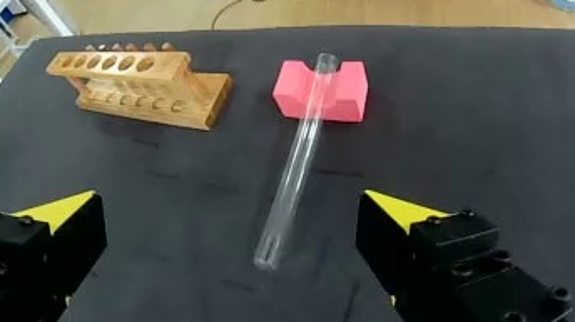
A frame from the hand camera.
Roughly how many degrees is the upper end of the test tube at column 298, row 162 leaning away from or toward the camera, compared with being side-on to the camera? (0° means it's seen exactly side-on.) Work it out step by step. Ends: upper column 328, row 53; lower column 263, row 269
Axis, lower to upper (right, down, forward): x=0.28, y=-0.93, z=0.24
Result: away from the camera by 15°
